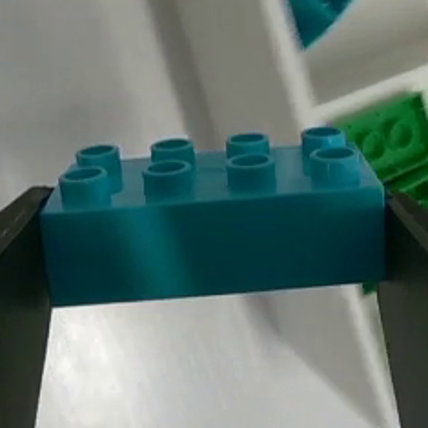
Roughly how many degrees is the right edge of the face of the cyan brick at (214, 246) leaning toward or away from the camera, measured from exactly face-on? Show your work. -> Normal (right, down, forward): x=0.01, y=0.33, z=-0.94
Result: 0°.
